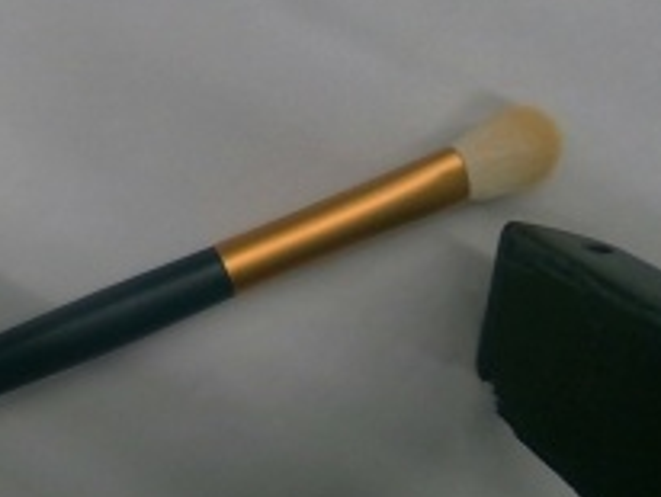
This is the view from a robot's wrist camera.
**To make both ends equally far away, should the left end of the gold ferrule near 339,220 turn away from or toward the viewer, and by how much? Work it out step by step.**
Ends: left 224,267; right 466,168
Axis, right to left (right, down, forward): [-0.90, 0.39, -0.21]
Result: turn it away from the viewer by 14°

